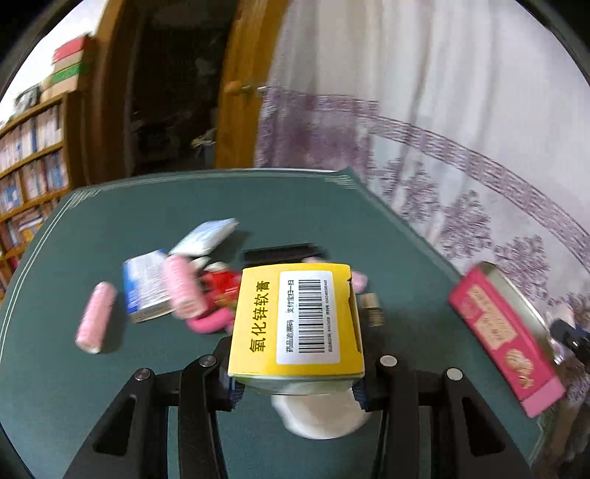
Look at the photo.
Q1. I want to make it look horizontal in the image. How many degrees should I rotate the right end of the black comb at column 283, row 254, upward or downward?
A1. Turn it down by 7 degrees

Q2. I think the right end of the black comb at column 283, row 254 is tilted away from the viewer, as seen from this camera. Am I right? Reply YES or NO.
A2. YES

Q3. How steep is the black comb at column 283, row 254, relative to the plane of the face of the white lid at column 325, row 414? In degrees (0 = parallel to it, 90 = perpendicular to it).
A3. 10 degrees

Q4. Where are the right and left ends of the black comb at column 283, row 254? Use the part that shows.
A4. column 325, row 249 and column 242, row 259

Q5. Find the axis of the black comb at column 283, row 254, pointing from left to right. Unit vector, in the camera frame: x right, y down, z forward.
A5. (0.92, -0.09, 0.38)

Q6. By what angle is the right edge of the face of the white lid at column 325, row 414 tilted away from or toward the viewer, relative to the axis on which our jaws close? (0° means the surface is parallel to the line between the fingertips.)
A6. Away by 2 degrees

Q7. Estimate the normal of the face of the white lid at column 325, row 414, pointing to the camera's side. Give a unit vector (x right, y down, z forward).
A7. (0.03, -0.72, -0.69)

